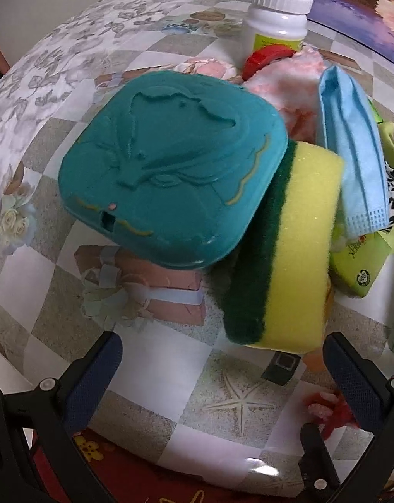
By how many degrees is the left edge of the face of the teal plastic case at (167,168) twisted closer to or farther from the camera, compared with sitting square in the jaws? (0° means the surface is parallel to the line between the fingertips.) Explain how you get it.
Normal (right, down, forward): [-0.07, -0.09, -0.99]
Line between the fingertips: [1.00, 0.00, -0.09]
Result: closer by 1°
